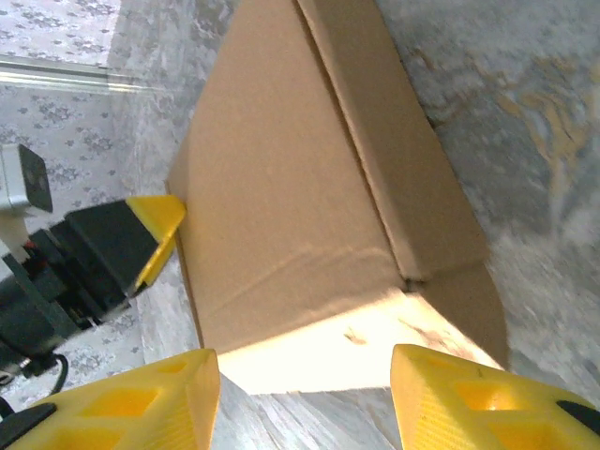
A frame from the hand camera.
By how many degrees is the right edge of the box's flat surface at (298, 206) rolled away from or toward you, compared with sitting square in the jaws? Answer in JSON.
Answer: {"direction": "toward", "degrees": 55}
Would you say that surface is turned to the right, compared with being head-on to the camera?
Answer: no
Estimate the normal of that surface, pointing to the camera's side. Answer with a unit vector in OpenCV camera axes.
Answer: [-0.82, 0.12, -0.56]
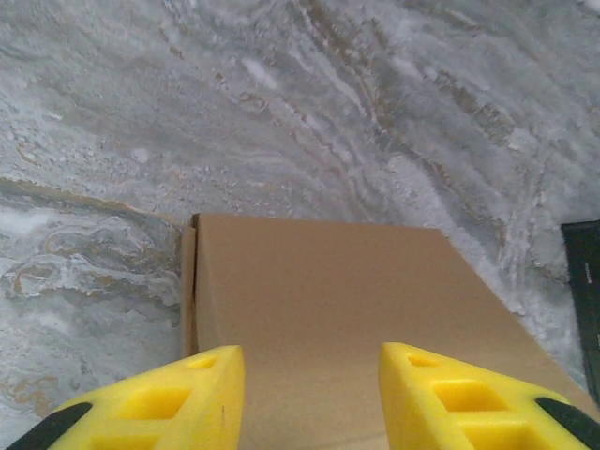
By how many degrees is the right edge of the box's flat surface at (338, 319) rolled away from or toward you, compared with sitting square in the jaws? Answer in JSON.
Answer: {"direction": "away", "degrees": 18}
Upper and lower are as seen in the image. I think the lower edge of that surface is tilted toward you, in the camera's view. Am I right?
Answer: yes
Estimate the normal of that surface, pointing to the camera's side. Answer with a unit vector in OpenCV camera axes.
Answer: [0.30, -0.78, -0.54]
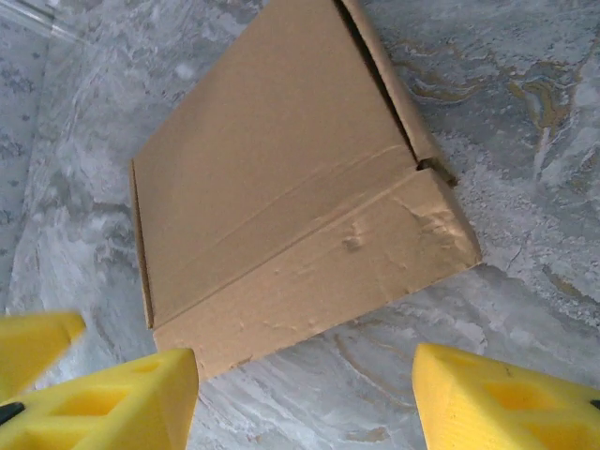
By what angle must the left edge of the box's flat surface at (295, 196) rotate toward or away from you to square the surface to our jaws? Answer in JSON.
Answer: {"turn": "toward", "degrees": 38}
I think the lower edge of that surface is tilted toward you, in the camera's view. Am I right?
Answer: yes
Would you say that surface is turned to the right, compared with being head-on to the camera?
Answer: no
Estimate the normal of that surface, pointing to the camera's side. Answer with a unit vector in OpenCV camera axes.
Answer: [-0.62, -0.12, -0.77]
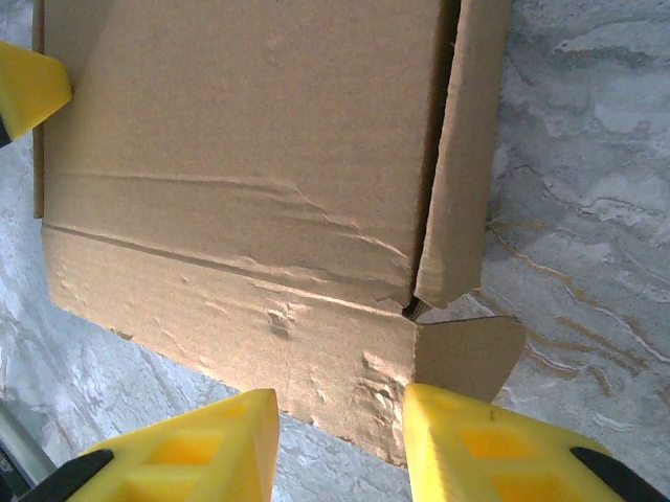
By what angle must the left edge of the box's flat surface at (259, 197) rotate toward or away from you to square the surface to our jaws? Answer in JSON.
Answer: {"turn": "toward", "degrees": 33}
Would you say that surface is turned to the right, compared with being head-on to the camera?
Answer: no
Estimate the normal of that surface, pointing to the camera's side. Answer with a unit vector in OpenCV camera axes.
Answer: [-0.56, 0.05, -0.83]
